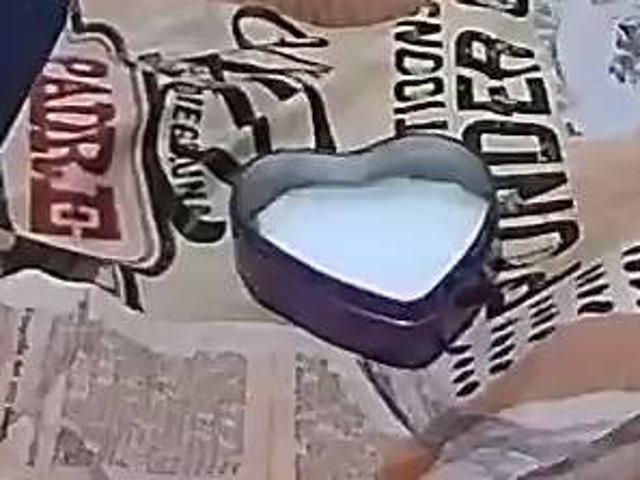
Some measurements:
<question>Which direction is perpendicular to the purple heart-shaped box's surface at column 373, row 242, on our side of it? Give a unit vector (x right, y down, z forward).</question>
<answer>x=-0.12, y=-0.64, z=-0.76</answer>
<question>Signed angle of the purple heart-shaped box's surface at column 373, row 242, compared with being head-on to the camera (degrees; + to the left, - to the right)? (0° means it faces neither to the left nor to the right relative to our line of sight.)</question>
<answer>7</answer>
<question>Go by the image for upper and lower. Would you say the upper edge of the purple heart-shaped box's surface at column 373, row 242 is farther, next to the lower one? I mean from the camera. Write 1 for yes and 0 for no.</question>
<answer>1</answer>
